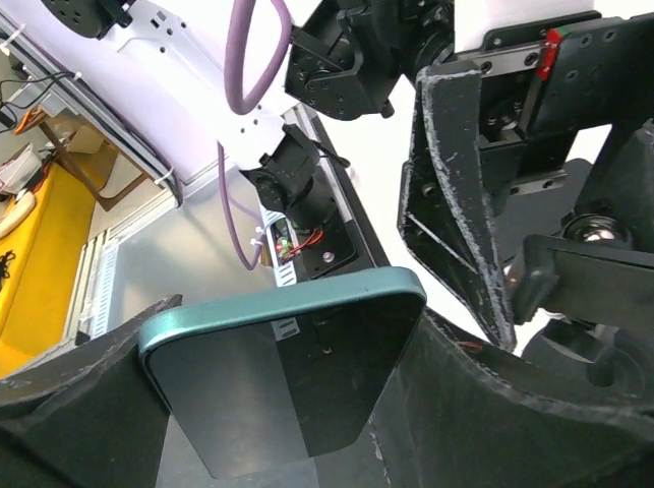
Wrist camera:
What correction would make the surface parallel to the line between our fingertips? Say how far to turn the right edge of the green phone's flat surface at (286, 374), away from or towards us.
Turn it 13° towards us
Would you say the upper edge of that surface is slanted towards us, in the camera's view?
Yes
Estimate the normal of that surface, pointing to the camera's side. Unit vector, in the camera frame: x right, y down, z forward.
[0.27, 0.69, -0.68]
